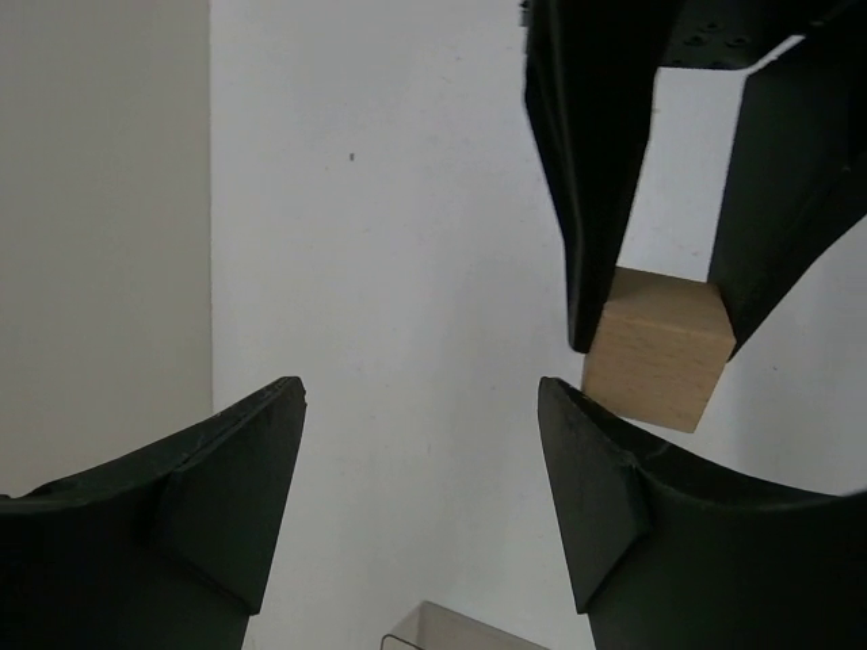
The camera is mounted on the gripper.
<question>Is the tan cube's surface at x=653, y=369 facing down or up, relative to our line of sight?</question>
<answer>down</answer>
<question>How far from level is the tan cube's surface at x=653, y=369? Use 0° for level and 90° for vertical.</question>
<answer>29°</answer>
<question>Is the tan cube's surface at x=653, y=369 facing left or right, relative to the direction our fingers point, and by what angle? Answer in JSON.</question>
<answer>{"direction": "left", "degrees": 18}</answer>
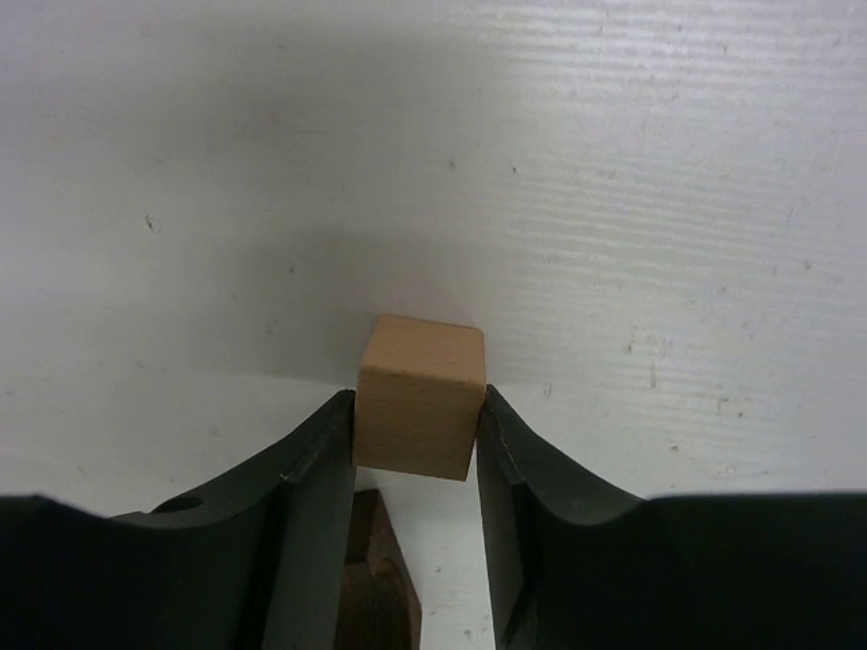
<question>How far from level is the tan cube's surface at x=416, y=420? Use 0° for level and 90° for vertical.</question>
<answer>1°</answer>
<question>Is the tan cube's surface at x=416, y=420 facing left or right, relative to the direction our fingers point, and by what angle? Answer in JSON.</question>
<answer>{"direction": "left", "degrees": 3}</answer>
